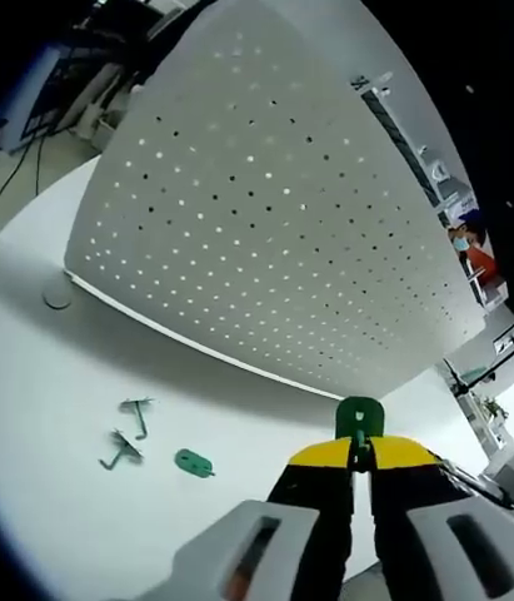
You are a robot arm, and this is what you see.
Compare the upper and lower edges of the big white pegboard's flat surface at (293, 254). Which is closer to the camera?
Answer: The upper edge
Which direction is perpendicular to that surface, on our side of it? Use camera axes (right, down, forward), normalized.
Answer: (0.04, 0.65, -0.76)
